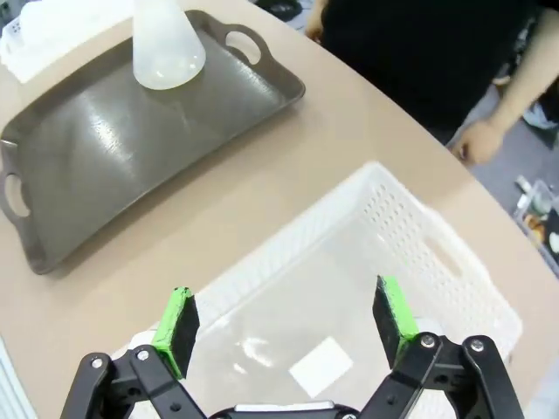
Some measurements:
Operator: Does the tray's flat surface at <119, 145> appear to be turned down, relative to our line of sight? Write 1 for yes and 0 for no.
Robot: 0
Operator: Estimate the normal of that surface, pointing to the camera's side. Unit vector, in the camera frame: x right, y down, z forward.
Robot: x=0.03, y=-0.40, z=-0.91
